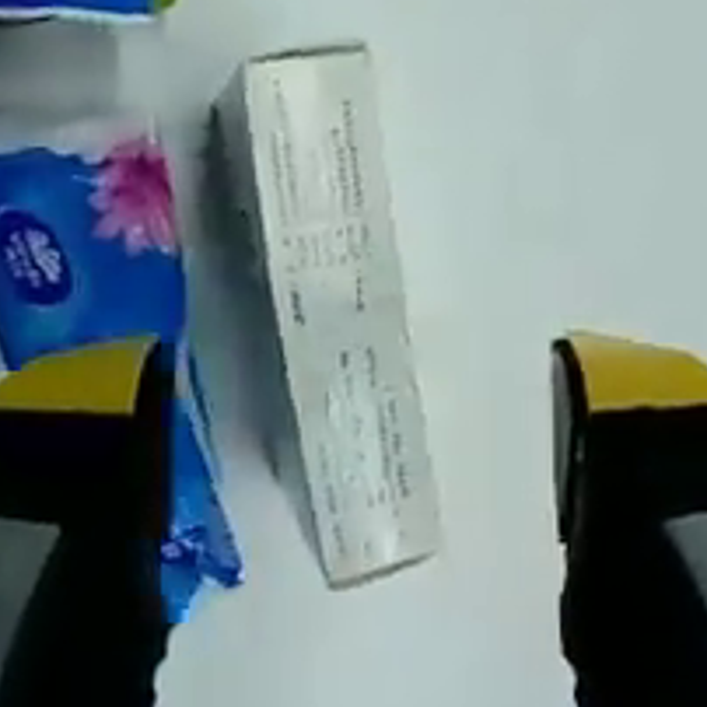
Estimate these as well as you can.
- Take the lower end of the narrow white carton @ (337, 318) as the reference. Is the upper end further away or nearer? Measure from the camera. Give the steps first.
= Ends: upper (293, 51); lower (388, 578)
Axis, lower to upper (right, down, forward): [-0.16, -0.96, -0.24]
Result: nearer
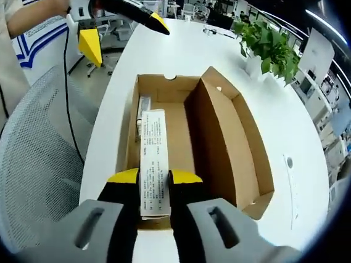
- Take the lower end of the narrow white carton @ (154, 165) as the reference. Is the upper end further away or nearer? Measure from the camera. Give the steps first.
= Ends: upper (154, 110); lower (153, 219)
Axis, lower to upper (right, down, forward): [-0.09, -0.87, 0.48]
Result: further away
